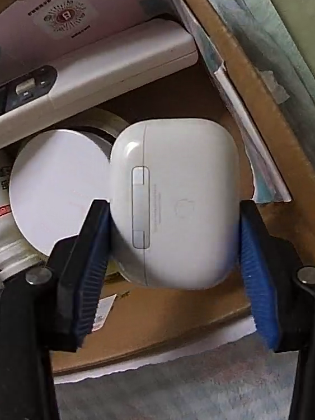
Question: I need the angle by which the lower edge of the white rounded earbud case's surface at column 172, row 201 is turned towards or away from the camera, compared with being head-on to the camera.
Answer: Towards the camera by 2°.

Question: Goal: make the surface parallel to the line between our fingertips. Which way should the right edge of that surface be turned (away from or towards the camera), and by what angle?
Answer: Turn it away from the camera by 3°.

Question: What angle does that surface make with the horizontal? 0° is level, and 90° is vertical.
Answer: 9°.

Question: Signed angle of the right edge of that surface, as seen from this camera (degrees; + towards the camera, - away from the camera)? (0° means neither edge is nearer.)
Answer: 3

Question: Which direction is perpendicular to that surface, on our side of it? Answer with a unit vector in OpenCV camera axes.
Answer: (-0.09, 0.00, -1.00)

